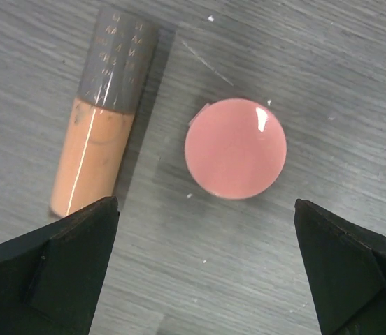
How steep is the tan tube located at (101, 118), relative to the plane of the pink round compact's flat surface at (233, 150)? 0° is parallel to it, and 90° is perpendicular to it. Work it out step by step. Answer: Ends: upper (126, 11); lower (78, 220)
Axis, lower to upper (right, down, forward): (0.29, -0.92, -0.26)
Other normal: (-0.10, 0.21, -0.97)
Result: 1°
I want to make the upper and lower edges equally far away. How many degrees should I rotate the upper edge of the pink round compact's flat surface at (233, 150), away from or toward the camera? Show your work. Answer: Normal (right, down, forward): (-0.10, 0.21, -0.97)
Result: turn it 9° away from the camera
